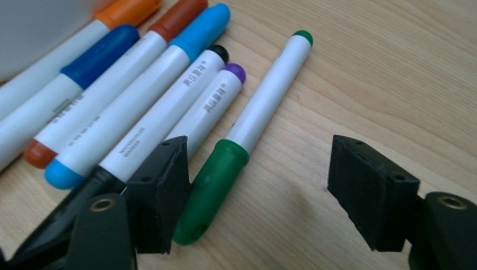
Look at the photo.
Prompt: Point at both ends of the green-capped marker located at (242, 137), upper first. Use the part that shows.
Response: (307, 31) and (178, 243)

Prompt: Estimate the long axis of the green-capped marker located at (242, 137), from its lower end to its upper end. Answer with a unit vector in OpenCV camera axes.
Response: [0.48, -0.77, 0.42]

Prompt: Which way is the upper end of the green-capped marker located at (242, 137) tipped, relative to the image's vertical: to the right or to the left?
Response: To the right.

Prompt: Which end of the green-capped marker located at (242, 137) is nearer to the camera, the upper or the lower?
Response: The lower end.

